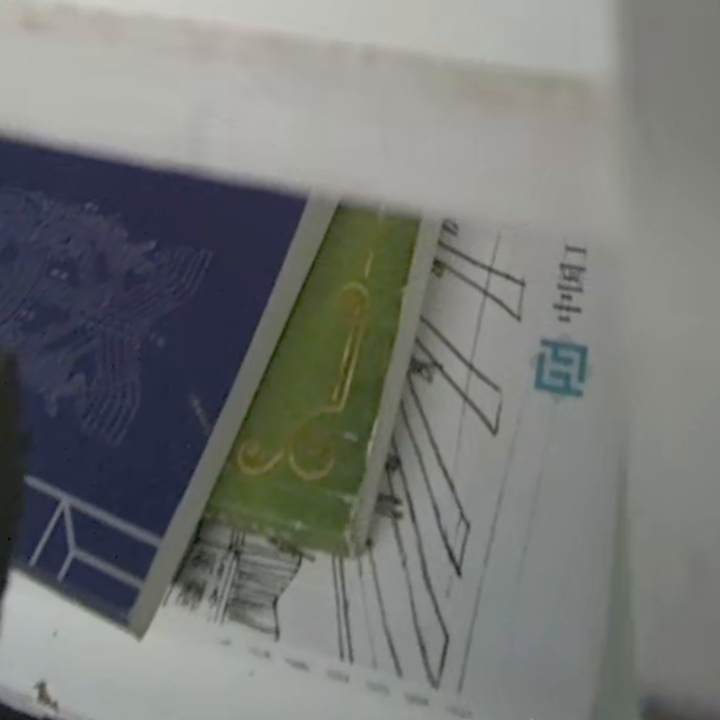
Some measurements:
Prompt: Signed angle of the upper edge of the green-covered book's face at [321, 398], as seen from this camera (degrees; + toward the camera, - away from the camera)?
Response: -23

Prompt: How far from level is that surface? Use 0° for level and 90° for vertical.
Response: 5°

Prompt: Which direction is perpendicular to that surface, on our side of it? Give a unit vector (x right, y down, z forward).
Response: (-0.09, -0.41, -0.91)

